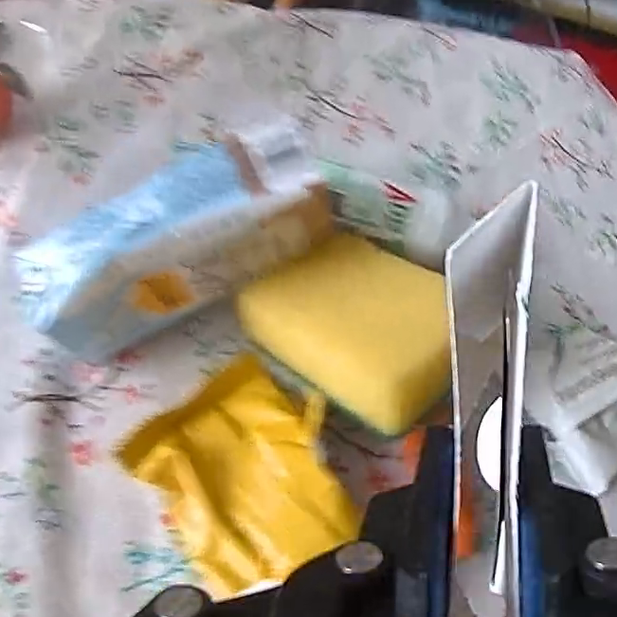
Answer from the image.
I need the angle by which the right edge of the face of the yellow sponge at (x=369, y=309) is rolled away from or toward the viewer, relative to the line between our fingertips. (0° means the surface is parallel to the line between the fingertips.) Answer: away by 1 deg
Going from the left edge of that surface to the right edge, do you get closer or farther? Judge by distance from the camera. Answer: closer
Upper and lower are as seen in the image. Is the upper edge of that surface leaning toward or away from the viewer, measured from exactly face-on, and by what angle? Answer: away by 50 deg
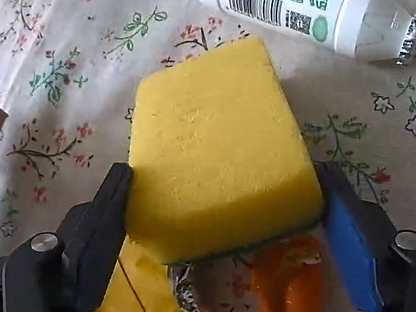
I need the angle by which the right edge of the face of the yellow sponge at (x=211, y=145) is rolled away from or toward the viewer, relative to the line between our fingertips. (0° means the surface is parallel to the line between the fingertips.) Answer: toward by 17 deg
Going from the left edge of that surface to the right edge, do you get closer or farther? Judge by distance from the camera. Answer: closer
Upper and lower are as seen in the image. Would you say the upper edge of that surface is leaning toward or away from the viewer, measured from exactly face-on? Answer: away
